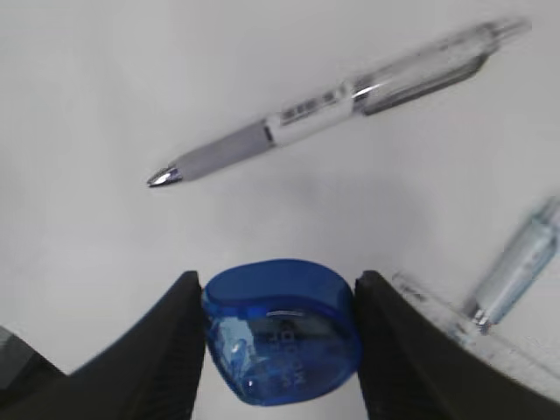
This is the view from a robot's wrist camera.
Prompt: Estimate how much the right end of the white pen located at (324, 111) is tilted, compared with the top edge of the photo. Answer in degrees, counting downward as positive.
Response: -22

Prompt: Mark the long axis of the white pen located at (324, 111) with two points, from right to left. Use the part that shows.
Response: (531, 27) and (147, 183)

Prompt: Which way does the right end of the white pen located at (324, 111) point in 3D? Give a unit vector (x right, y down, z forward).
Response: [0.92, -0.34, -0.21]

